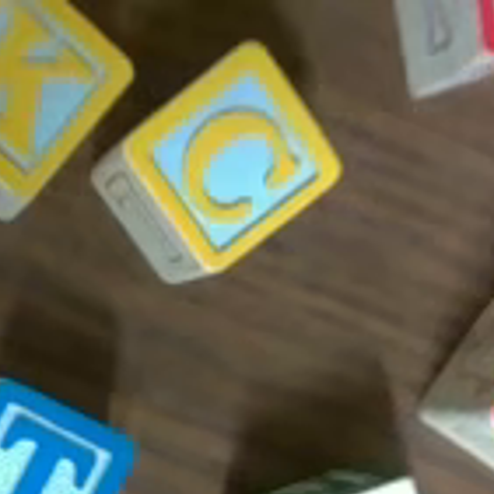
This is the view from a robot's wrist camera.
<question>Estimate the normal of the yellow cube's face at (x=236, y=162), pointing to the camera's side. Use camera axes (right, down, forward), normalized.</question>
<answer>(0.32, -0.07, -0.94)</answer>
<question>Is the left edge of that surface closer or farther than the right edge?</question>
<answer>Closer</answer>
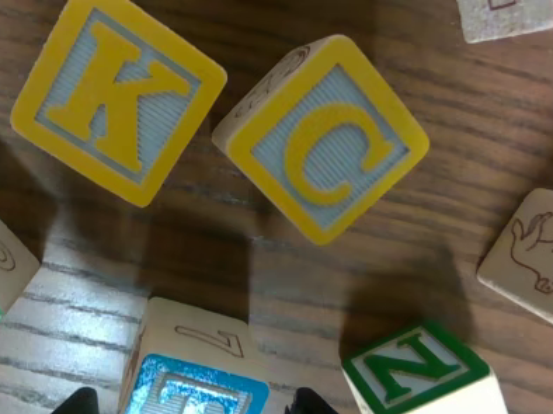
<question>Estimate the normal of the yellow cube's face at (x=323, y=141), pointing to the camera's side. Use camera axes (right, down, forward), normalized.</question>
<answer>(0.24, 0.21, -0.95)</answer>
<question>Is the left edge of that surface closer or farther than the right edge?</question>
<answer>Closer</answer>
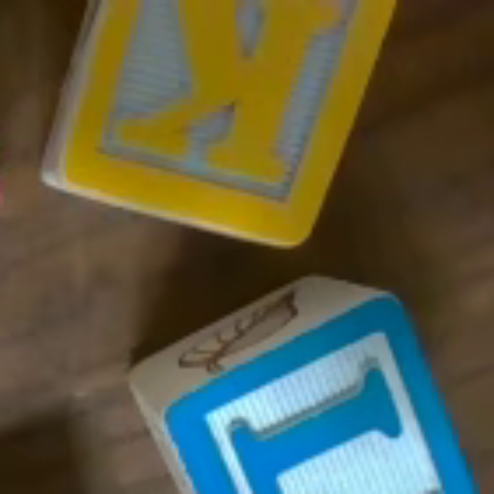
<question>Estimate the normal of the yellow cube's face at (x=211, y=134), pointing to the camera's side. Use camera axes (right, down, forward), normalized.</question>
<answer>(0.22, 0.05, -0.97)</answer>
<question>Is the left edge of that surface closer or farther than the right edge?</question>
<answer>Closer</answer>
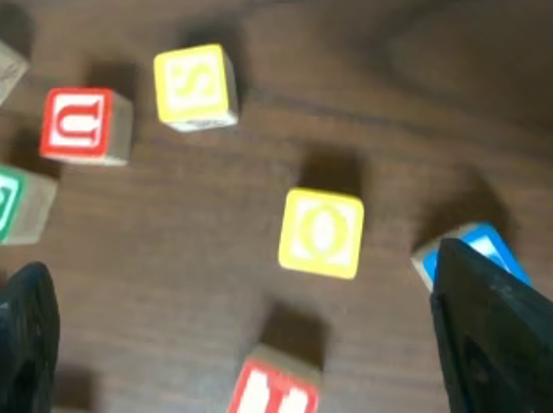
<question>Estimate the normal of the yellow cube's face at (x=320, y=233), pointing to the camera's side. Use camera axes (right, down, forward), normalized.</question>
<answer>(-0.10, -0.02, -0.99)</answer>
